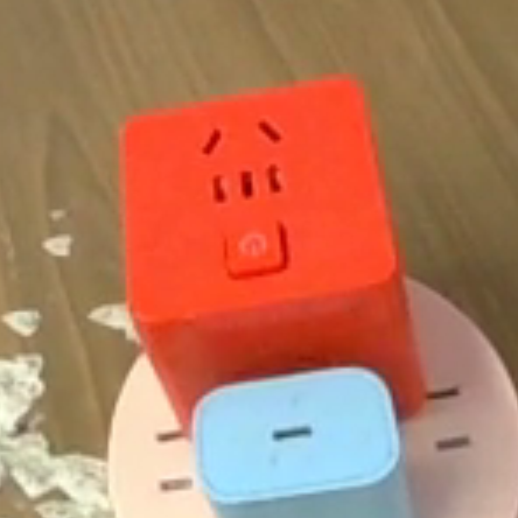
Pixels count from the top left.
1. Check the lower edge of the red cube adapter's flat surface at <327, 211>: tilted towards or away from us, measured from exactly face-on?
Towards
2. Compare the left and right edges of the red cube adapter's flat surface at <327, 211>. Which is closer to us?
Right
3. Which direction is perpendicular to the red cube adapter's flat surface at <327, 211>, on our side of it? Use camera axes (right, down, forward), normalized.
(-0.19, -0.52, -0.83)
